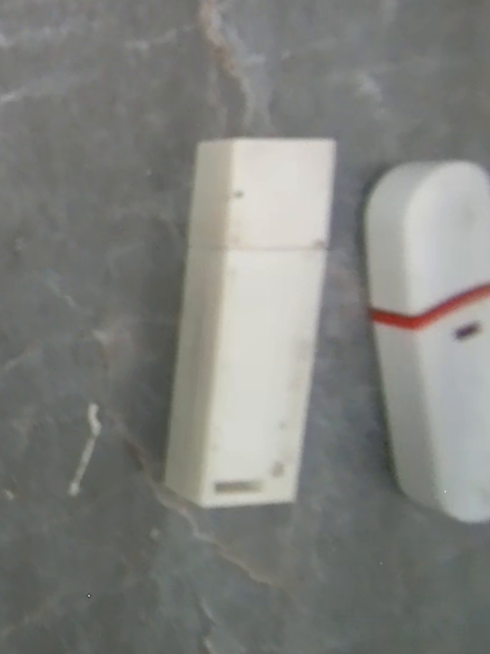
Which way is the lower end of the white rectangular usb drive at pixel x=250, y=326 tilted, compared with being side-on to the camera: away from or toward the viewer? away
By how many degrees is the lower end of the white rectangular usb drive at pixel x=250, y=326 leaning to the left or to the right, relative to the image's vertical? 7 deg left
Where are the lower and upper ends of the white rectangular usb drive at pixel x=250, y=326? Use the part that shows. x=226, y=513 and x=274, y=138
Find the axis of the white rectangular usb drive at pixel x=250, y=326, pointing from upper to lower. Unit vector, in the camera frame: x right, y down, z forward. (-0.13, 0.98, 0.14)
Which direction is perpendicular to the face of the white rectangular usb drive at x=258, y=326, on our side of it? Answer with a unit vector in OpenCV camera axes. (0.70, 0.19, -0.69)
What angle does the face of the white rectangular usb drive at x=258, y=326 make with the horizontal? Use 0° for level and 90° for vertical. 2 deg
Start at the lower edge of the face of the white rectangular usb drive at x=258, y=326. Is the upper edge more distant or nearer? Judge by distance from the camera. nearer
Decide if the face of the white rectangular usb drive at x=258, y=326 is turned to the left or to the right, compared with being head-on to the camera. right
